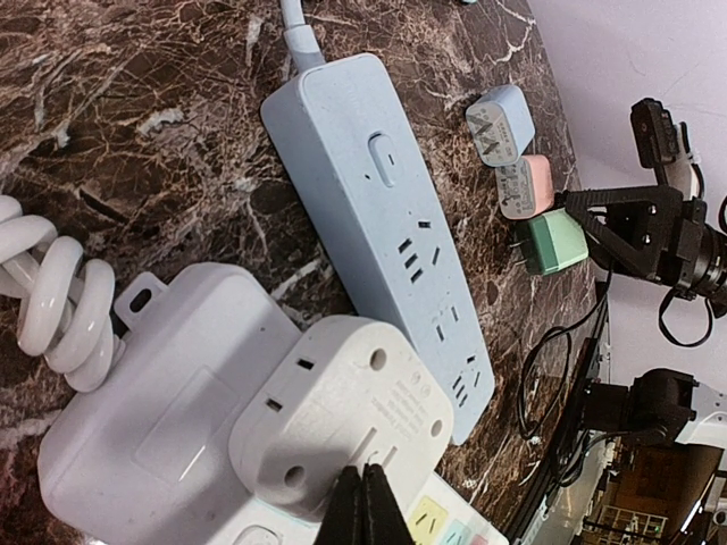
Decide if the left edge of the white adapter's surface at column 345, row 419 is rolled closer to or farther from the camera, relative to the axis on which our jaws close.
closer to the camera
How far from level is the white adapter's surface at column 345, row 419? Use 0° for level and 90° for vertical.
1°
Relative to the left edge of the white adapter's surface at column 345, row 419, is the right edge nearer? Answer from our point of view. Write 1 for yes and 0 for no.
0
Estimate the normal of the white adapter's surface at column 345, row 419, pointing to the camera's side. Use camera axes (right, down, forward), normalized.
x=0.69, y=0.02, z=-0.73
